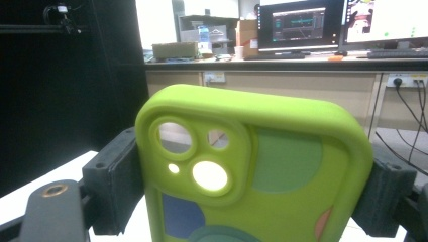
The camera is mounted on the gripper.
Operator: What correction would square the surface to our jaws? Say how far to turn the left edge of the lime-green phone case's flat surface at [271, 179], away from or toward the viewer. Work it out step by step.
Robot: Normal (right, down, forward): (-0.19, 0.33, -0.92)
Line between the fingertips: (1.00, 0.01, 0.01)
Result: Turn it toward the viewer by 11 degrees
